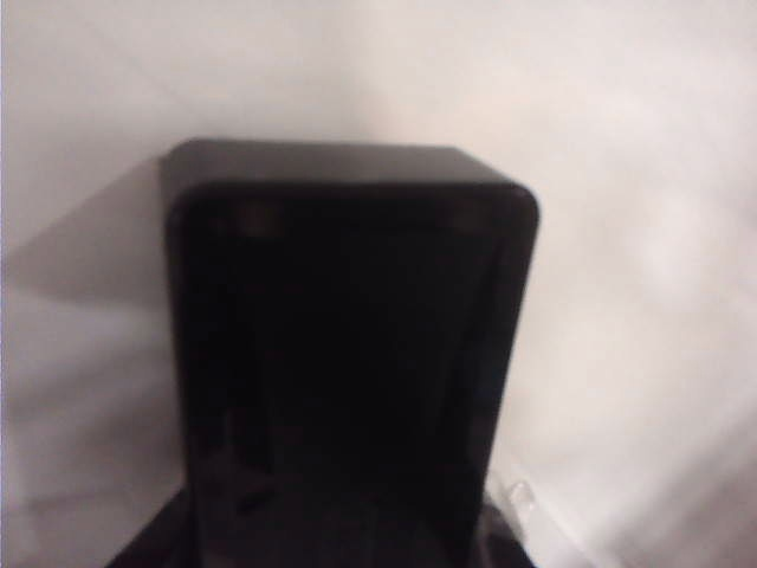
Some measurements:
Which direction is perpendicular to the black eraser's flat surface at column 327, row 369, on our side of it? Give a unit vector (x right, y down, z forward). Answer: (0.25, 0.34, -0.90)
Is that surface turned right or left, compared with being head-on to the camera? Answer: Right
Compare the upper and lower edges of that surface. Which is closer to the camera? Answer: The upper edge
